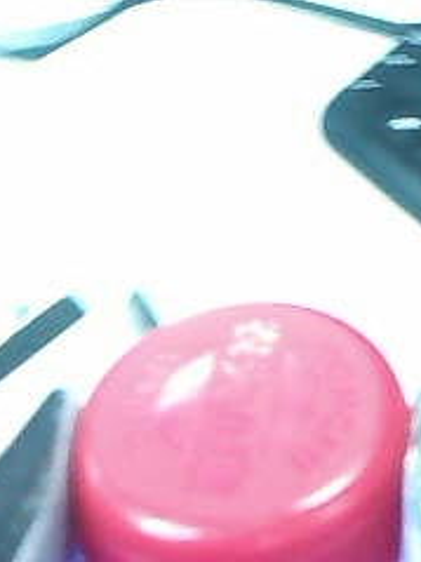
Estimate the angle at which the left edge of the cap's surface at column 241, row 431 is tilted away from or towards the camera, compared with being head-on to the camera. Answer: away by 5°
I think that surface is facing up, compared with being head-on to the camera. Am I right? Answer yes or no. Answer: yes
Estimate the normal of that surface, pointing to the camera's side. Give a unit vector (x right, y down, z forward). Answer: [-0.08, -0.75, -0.66]
